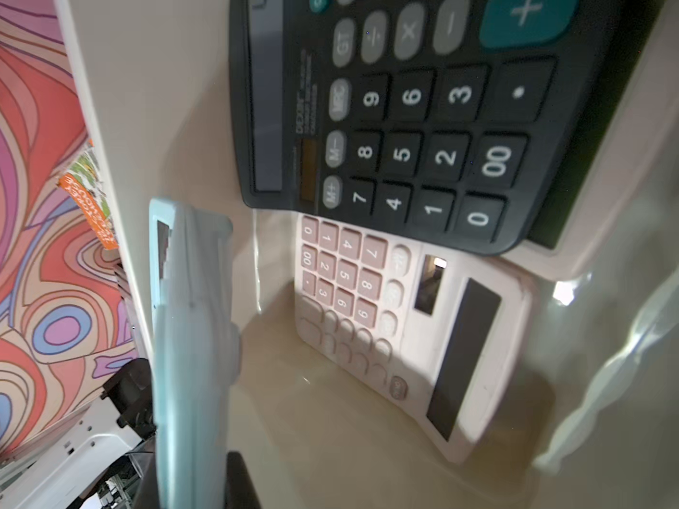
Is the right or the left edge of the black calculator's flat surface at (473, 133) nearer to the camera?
right
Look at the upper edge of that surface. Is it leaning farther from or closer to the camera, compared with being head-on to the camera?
closer
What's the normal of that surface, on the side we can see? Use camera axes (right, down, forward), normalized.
(-0.42, 0.37, -0.83)
